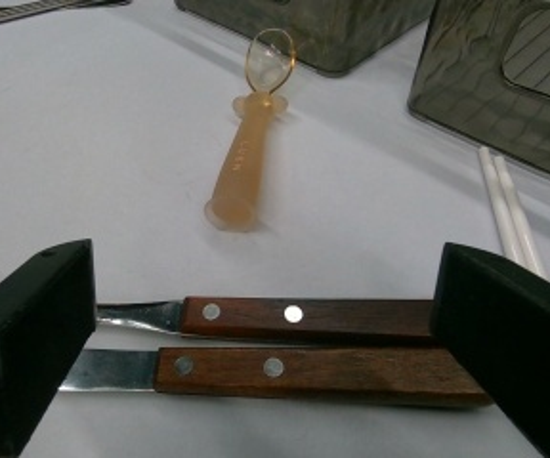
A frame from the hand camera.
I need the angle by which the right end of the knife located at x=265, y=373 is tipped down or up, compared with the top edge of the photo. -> Down by 2°.
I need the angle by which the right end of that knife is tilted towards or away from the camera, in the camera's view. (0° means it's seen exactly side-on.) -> Towards by 3°.
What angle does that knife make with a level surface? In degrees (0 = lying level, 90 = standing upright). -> 1°.
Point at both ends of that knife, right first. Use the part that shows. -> x=488, y=379 and x=63, y=367
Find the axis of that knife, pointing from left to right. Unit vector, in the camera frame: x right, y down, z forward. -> (1.00, -0.02, -0.01)
